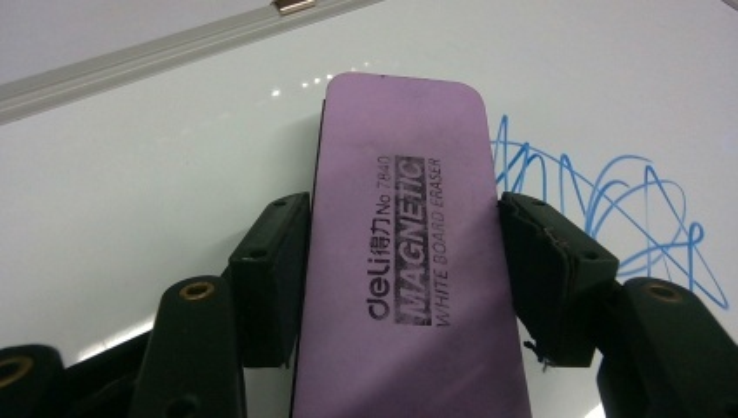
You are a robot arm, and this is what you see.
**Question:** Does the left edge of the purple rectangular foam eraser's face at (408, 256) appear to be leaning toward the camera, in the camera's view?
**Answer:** yes

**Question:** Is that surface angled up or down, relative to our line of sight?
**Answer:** up

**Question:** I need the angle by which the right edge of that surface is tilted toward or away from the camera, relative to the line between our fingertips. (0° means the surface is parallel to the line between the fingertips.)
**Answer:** away by 5°

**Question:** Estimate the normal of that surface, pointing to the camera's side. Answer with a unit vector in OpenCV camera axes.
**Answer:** [0.09, -0.44, -0.89]

